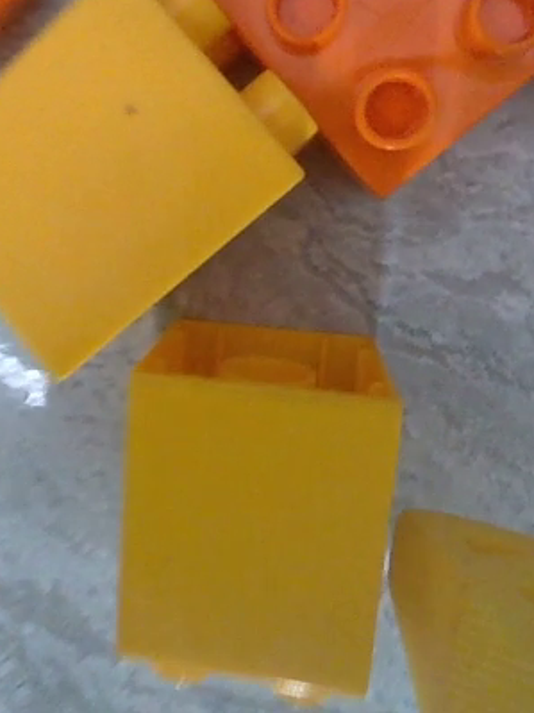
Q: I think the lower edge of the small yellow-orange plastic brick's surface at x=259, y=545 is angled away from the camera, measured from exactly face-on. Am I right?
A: Yes.
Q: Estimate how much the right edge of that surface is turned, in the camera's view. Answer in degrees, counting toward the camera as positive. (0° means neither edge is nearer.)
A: 5
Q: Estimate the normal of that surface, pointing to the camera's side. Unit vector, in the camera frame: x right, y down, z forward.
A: [-0.05, 0.25, -0.97]
